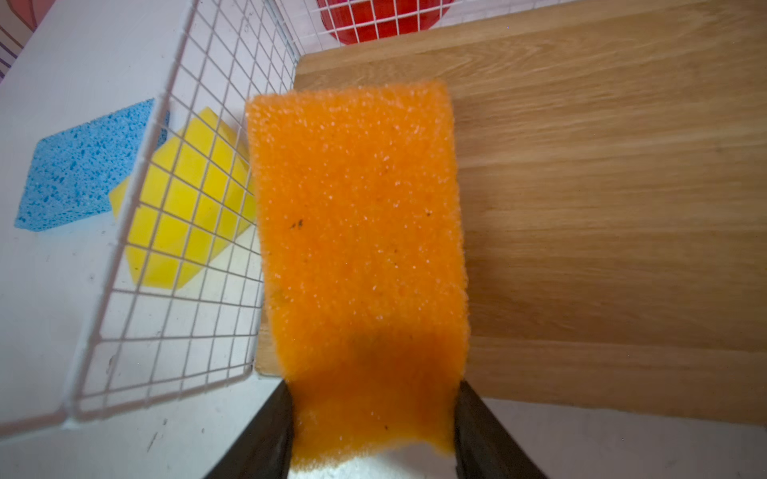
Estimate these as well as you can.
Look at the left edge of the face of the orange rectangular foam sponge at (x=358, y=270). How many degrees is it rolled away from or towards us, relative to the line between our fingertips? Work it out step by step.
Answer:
Normal (right, down, forward): (0.06, -0.01, -1.00)
Line between the fingertips: (1.00, 0.00, 0.06)
Result: 0°.
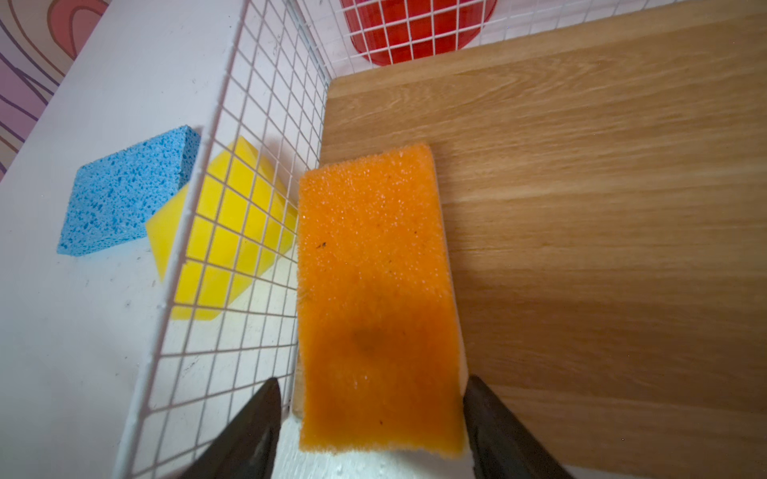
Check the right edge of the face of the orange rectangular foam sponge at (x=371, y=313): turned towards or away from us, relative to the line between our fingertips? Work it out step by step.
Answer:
Normal (right, down, forward): (-0.19, -0.31, -0.93)
Line between the fingertips: (1.00, 0.00, 0.06)
Result: Towards us.
